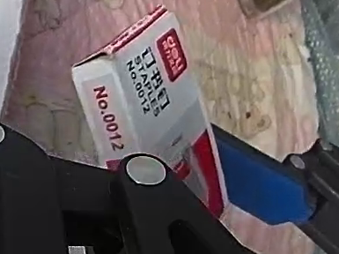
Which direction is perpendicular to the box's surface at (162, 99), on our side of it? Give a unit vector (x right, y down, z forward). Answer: x=0.84, y=-0.10, z=-0.53
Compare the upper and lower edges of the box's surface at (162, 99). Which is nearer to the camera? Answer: Lower.
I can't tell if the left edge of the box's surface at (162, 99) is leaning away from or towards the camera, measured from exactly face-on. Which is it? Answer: Towards.
